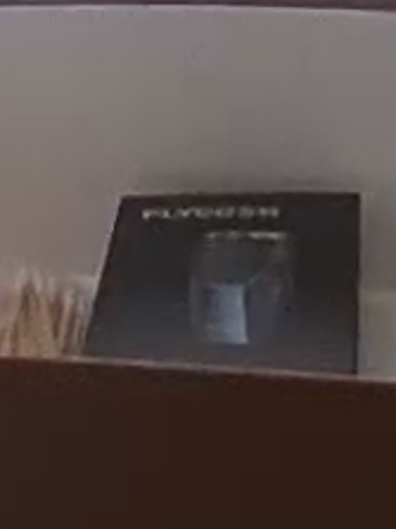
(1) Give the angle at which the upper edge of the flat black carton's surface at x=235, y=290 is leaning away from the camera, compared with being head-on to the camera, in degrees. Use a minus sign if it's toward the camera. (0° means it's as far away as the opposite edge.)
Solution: 61
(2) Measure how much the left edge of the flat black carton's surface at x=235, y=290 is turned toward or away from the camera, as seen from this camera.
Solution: away from the camera by 7 degrees
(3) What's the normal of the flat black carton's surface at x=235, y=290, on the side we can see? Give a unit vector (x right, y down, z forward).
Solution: [-0.07, -0.88, -0.48]
